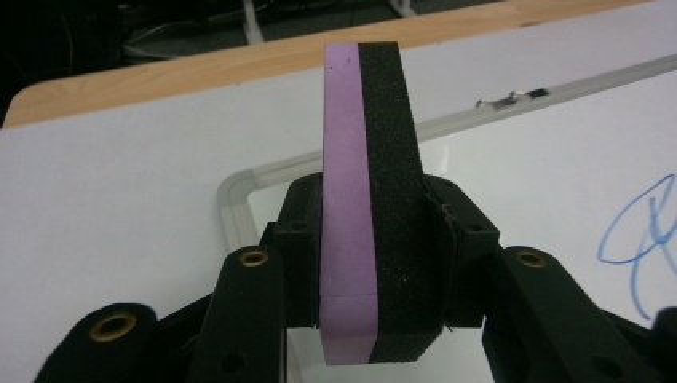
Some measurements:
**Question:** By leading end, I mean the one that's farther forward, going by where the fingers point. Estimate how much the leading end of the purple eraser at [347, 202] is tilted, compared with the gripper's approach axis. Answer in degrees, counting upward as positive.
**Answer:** 42

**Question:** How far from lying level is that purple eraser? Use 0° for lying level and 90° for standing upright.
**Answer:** 10 degrees

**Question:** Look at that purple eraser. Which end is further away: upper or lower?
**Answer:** upper

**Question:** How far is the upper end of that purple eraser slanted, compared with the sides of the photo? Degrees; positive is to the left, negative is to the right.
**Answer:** 1

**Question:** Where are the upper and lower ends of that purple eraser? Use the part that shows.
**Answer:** [346, 44] and [349, 364]

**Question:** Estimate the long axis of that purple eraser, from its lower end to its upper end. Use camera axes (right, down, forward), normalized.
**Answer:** x=0.00, y=-0.86, z=0.51

